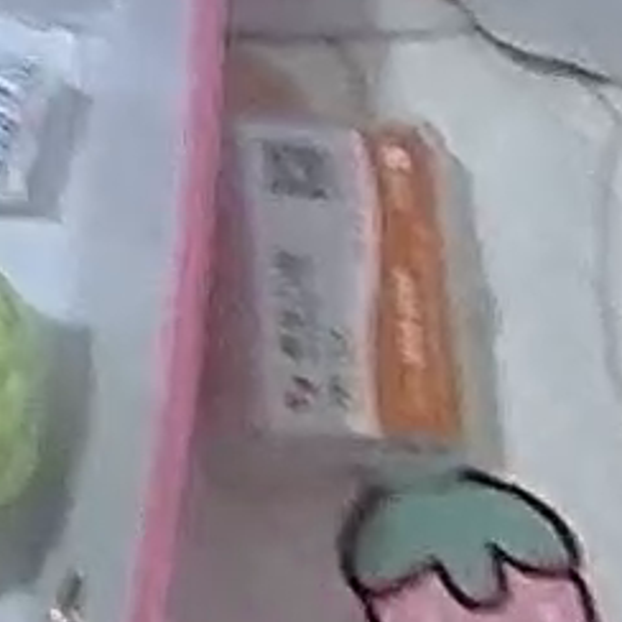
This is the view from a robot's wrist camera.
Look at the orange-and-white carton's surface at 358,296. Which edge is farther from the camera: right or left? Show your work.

Normal (right, down, forward): x=0.28, y=-0.39, z=-0.88
Result: The right edge

